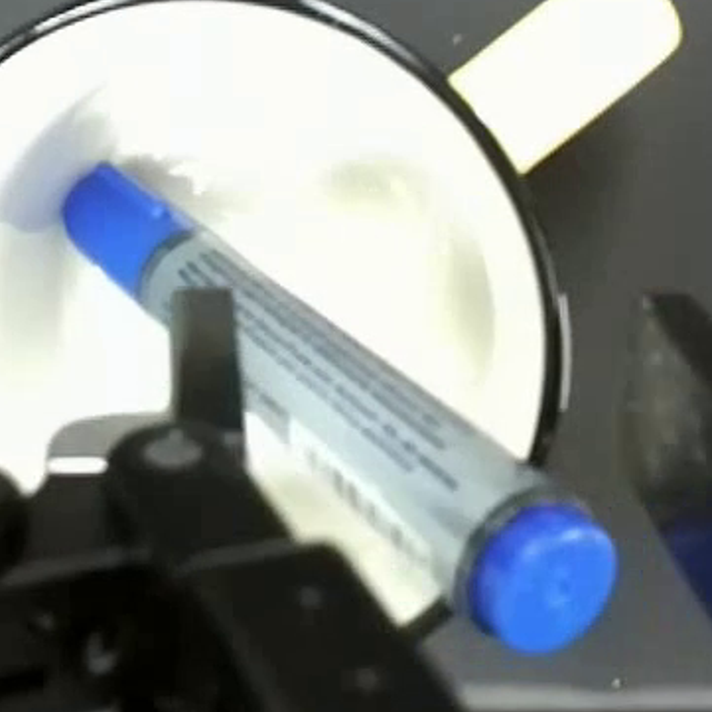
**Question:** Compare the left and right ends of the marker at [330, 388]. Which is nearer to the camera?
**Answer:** right

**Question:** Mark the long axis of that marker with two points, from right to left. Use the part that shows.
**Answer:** [593, 622] and [85, 171]

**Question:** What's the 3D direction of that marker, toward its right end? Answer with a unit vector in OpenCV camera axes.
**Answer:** x=0.53, y=0.44, z=-0.72

